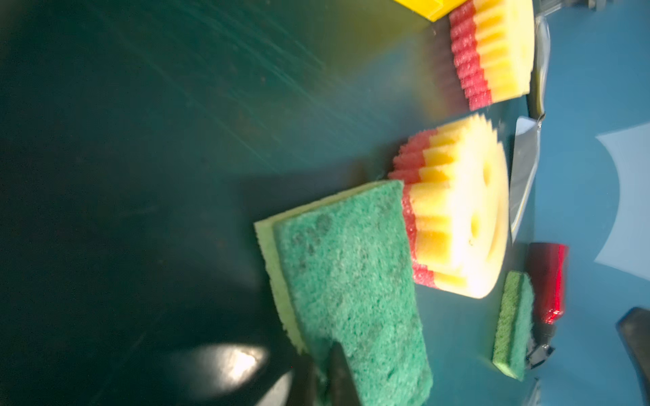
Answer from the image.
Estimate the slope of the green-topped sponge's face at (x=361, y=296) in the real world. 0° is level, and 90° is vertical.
4 degrees
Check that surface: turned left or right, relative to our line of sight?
Right
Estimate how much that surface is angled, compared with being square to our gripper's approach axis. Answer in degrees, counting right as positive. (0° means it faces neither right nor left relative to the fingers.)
38
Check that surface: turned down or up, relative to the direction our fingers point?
Up
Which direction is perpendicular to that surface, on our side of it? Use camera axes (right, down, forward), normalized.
(0.60, -0.08, -0.80)
